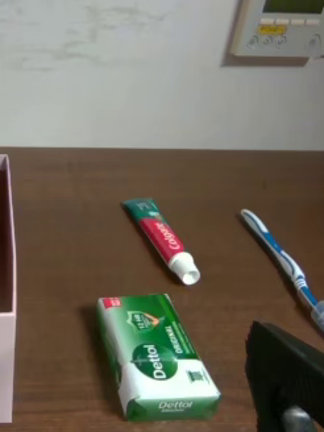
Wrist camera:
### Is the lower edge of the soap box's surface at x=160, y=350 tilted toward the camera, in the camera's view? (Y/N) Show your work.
Normal (right, down, forward): [0.19, -0.84, -0.50]
Result: Y

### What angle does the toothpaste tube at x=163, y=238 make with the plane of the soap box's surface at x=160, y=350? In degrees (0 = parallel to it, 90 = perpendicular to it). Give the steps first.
Ends: upper x=133, y=195; lower x=194, y=283
Axis, lower to upper (right, down, forward): [-0.36, -0.49, 0.79]
Other normal: [0.19, -0.84, -0.50]
Result: 3 degrees

